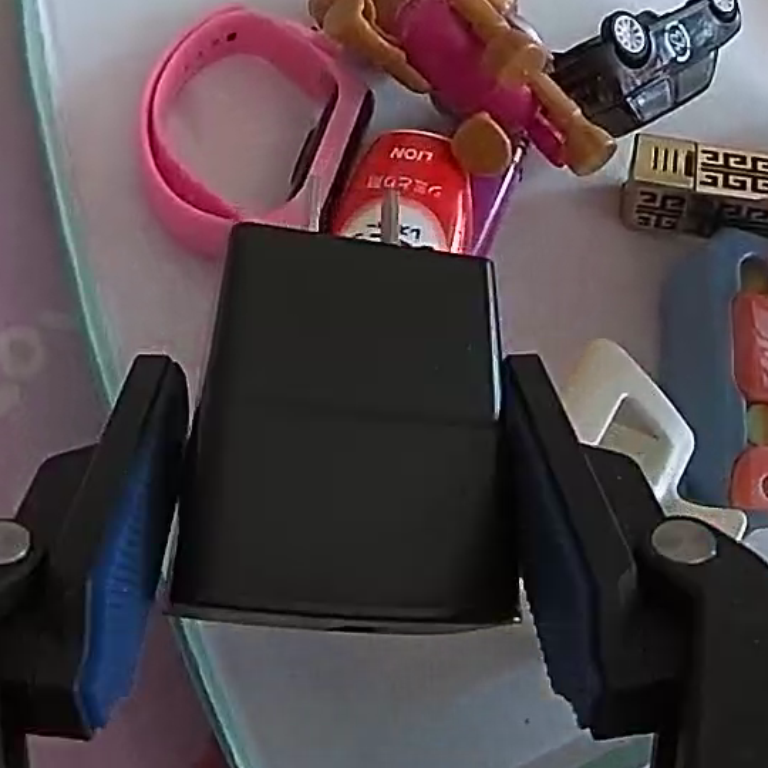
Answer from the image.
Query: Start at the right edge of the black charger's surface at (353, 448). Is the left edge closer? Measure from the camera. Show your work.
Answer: Normal (right, down, forward): [0.20, -0.32, -0.93]
Result: yes
